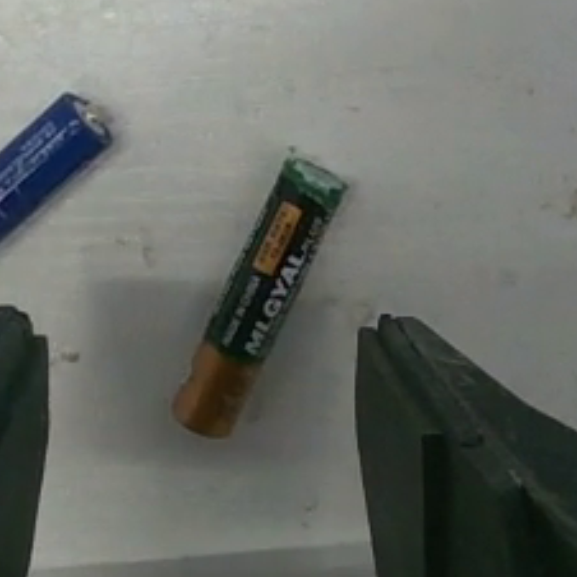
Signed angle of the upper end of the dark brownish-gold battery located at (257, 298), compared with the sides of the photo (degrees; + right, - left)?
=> 25
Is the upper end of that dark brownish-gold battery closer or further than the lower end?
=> Closer.
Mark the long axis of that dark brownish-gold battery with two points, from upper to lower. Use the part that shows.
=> (318, 166) and (195, 432)
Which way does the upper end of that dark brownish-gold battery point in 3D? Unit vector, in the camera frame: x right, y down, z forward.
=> x=0.41, y=-0.86, z=-0.30
